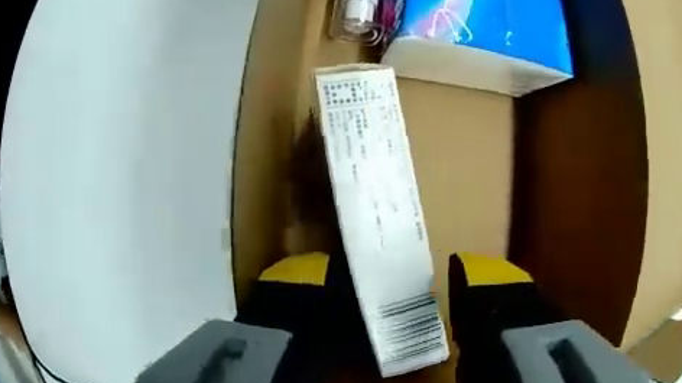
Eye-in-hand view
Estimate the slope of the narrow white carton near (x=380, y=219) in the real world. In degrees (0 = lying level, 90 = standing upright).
4°

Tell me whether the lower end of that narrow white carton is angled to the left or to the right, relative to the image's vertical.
right

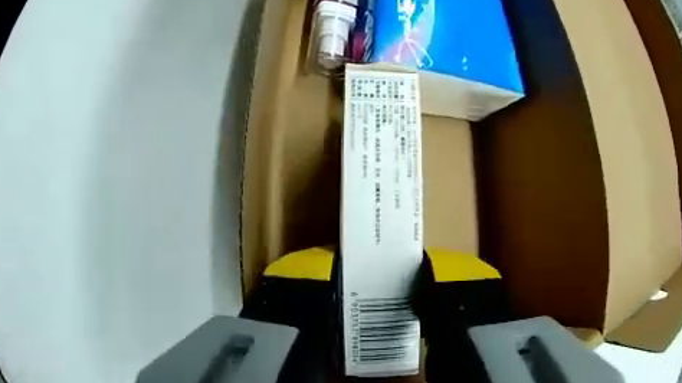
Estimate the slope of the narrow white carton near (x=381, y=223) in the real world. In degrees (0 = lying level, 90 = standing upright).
7°

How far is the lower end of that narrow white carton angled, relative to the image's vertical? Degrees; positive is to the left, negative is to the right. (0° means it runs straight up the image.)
1

